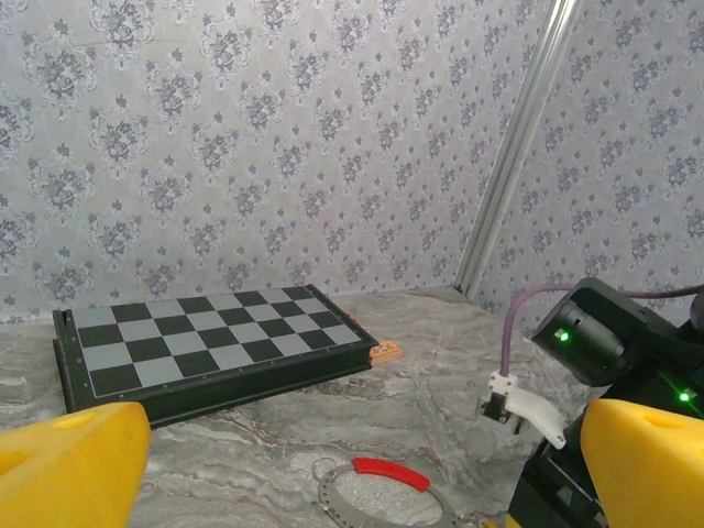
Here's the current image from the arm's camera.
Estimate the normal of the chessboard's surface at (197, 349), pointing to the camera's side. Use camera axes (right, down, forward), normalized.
[0.23, -0.90, -0.37]

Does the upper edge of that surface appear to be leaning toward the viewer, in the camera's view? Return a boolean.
false

